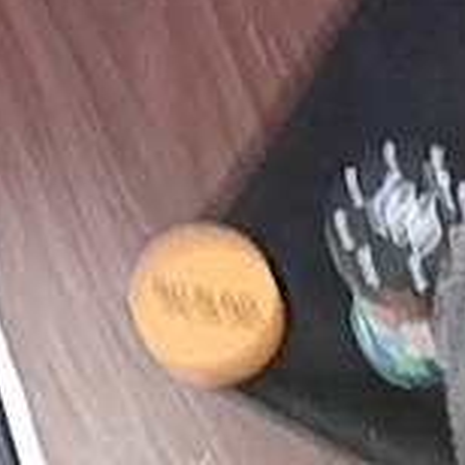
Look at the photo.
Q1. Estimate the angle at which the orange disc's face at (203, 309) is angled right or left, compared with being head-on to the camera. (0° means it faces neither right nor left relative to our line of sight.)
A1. 6 degrees left

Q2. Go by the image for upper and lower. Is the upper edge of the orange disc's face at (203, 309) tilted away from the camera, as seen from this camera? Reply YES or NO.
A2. YES

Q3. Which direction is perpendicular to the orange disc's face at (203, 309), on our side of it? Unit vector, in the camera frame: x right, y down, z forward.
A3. [-0.08, -0.24, -0.97]

